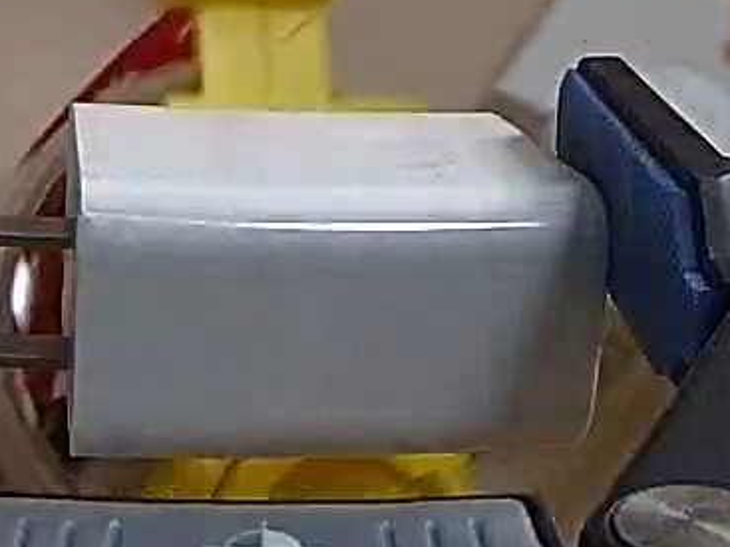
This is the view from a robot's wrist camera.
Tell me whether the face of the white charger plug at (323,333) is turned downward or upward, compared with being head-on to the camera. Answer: Down
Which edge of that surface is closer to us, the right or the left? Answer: Left
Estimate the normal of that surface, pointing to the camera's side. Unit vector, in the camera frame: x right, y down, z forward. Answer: [0.15, 0.50, -0.85]
